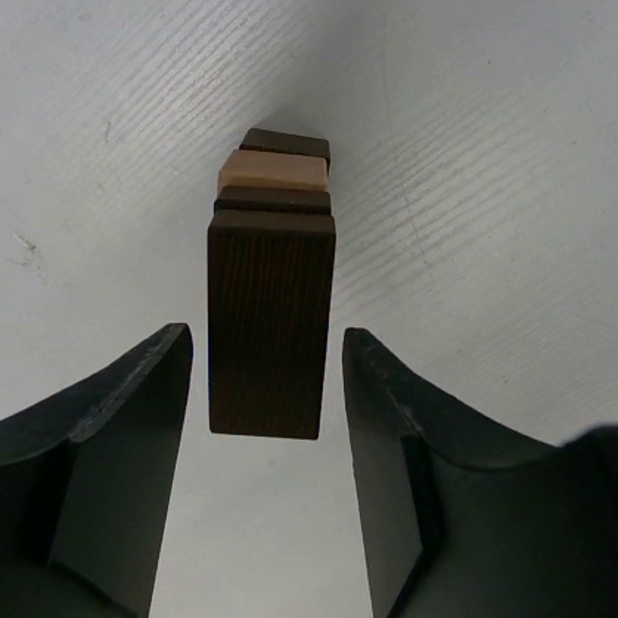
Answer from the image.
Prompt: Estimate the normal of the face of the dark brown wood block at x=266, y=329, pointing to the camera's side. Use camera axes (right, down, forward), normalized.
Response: (0.01, 0.43, -0.90)

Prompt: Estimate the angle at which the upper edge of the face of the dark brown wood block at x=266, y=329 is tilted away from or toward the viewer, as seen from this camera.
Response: toward the viewer by 27 degrees

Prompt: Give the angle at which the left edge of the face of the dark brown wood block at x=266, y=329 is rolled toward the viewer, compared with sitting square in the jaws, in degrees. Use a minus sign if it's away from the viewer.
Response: -1

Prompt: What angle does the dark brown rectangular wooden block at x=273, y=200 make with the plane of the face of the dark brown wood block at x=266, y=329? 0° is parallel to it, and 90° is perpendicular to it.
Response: 1 degree

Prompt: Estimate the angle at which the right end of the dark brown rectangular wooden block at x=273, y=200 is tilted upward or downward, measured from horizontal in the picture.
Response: downward by 3 degrees

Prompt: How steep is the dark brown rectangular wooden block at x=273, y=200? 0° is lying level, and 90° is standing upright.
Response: 3 degrees

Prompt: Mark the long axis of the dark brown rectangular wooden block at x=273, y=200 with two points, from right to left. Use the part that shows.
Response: x=331, y=203 and x=214, y=197

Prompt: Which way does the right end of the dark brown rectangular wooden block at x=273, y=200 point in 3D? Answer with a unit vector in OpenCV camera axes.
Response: (1.00, 0.05, 0.06)

